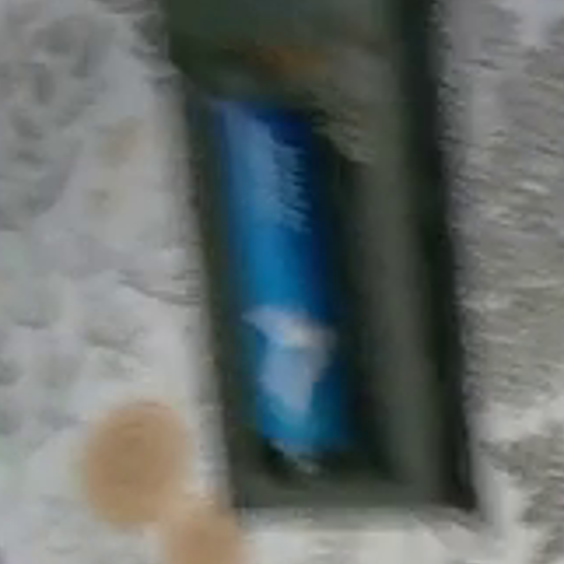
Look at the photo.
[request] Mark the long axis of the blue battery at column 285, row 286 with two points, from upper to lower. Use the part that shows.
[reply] column 258, row 96 and column 311, row 467
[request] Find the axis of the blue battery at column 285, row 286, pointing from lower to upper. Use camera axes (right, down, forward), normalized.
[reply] [-0.12, -0.99, -0.01]
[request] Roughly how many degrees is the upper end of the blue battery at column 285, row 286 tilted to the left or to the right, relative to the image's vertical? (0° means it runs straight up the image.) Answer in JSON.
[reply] {"direction": "left", "degrees": 8}
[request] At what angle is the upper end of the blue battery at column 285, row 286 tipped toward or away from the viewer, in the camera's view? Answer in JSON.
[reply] {"direction": "toward", "degrees": 1}
